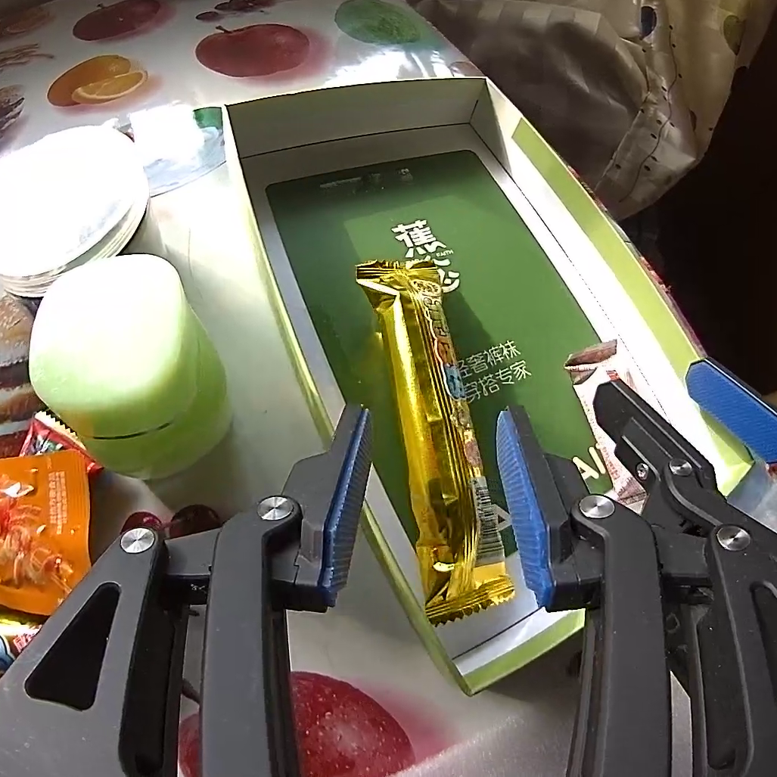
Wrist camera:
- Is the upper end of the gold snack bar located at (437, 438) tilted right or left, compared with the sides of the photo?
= Left
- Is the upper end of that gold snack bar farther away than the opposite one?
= Yes
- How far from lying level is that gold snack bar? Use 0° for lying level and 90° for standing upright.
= 1°
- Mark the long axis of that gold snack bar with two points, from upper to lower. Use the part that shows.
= (401, 255) and (474, 618)
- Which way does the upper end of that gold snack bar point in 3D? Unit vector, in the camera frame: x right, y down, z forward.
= (-0.15, -0.94, 0.30)
